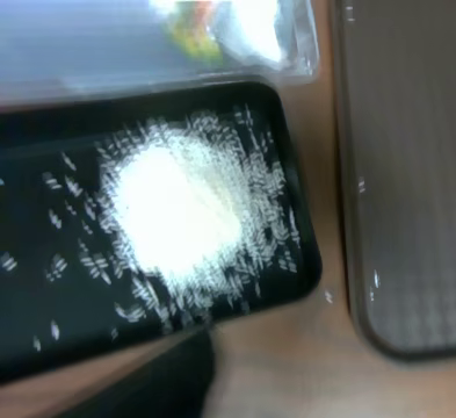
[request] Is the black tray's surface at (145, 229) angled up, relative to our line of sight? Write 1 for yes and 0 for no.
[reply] 1
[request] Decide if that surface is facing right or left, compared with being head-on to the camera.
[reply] left
